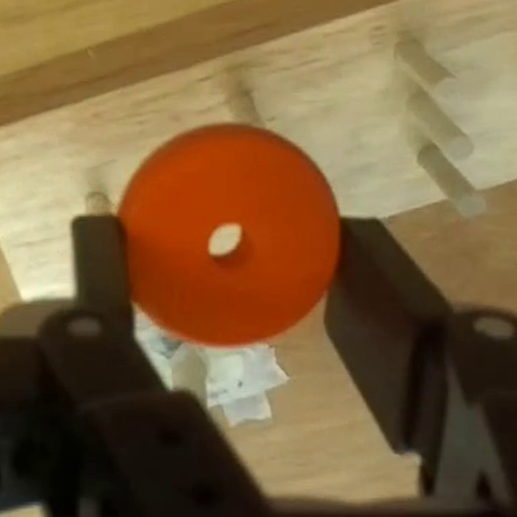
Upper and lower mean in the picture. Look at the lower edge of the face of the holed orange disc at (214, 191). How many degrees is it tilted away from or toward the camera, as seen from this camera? Away from the camera by 2°
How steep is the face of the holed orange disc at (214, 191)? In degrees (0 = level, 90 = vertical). 23°
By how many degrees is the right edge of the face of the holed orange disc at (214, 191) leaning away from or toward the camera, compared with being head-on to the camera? Away from the camera by 4°
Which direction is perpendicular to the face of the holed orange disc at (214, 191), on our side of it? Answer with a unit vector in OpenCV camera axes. [0.11, 0.10, -0.99]
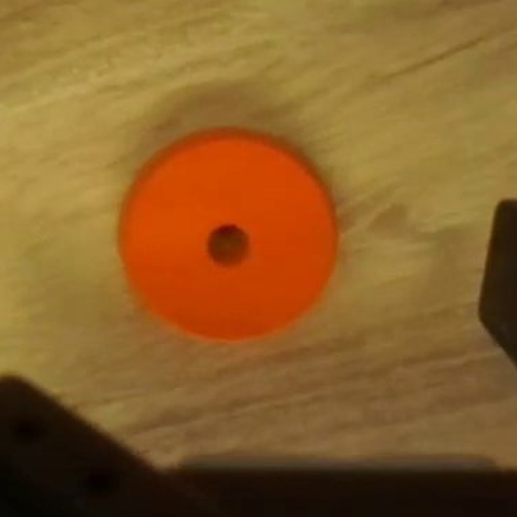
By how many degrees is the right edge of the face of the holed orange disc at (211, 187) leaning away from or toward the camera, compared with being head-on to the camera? Away from the camera by 3°
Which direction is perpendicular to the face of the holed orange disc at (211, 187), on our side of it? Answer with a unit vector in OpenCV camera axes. [0.09, 0.30, -0.95]
